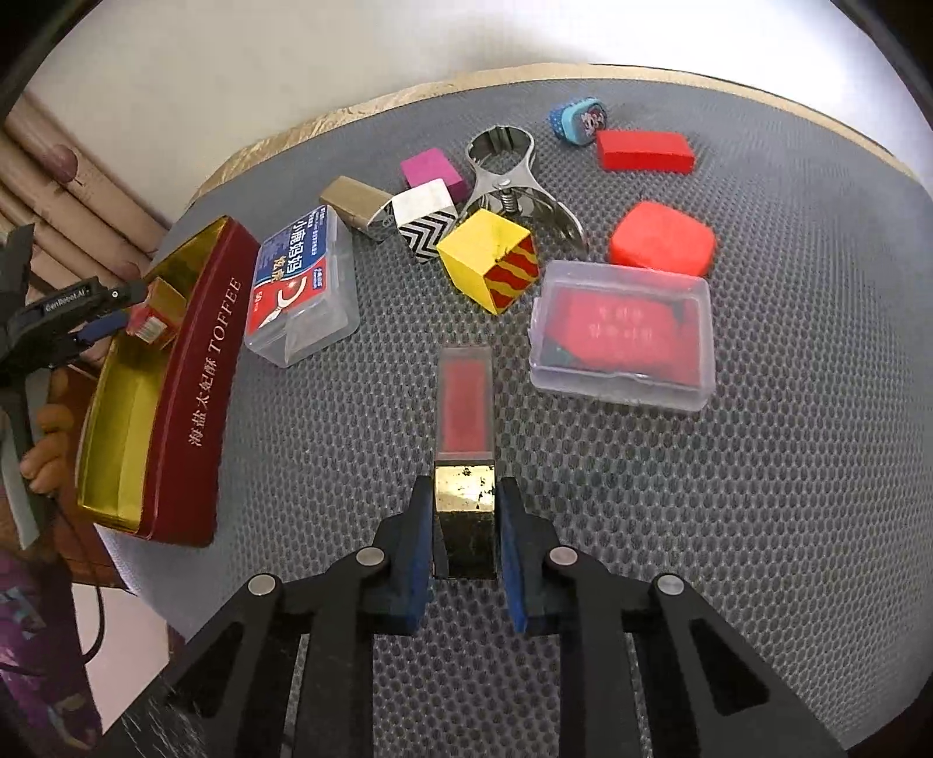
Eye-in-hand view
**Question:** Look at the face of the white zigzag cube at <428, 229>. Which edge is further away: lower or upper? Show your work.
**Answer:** Normal (right, down, forward): x=0.22, y=0.78, z=-0.58
Result: The lower edge.

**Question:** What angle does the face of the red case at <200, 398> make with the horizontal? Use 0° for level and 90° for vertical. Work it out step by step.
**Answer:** Normal (right, down, forward): x=0.97, y=-0.10, z=-0.23
Up: x=-0.28, y=-0.35, z=-0.89
Result: 88°.

